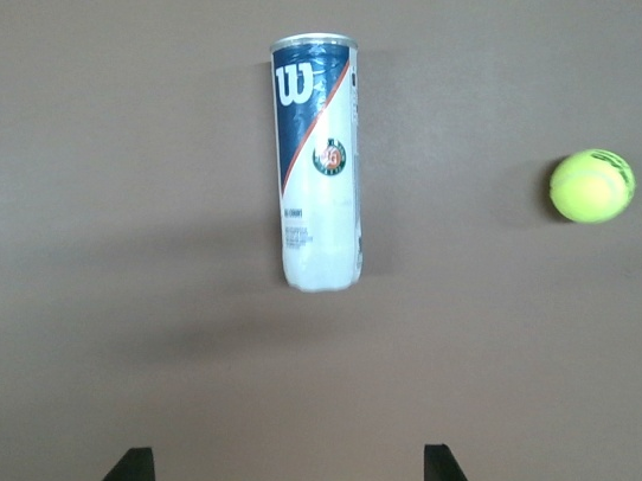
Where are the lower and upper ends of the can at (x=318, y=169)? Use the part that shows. (x=323, y=290) and (x=312, y=33)
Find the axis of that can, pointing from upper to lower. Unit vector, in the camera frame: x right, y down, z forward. (0.04, 0.98, 0.18)
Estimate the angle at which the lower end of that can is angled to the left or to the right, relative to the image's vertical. right by 2 deg
